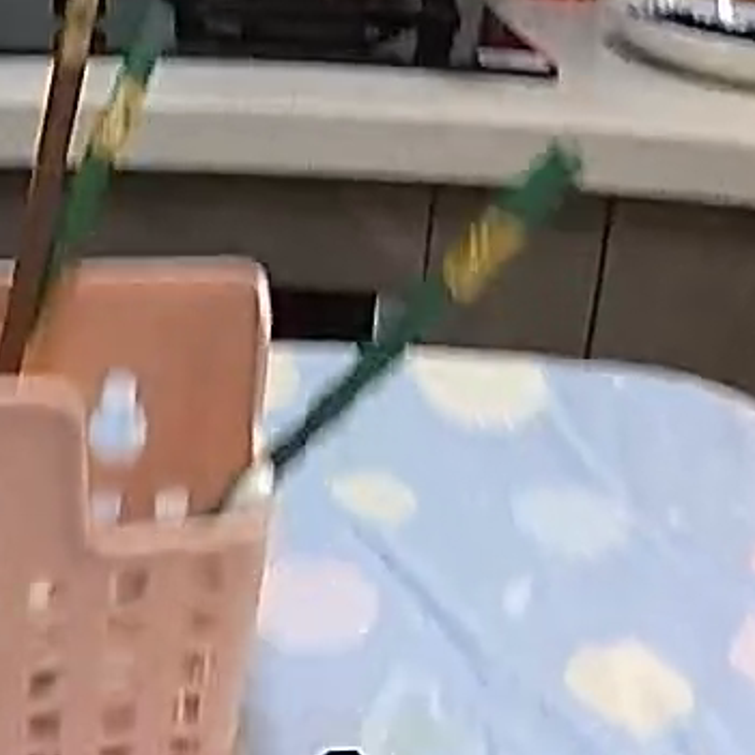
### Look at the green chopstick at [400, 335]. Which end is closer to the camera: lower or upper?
the upper end

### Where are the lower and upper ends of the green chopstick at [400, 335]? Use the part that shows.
[219, 516] and [575, 151]

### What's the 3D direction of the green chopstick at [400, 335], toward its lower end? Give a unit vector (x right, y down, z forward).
(-0.64, 0.62, 0.45)

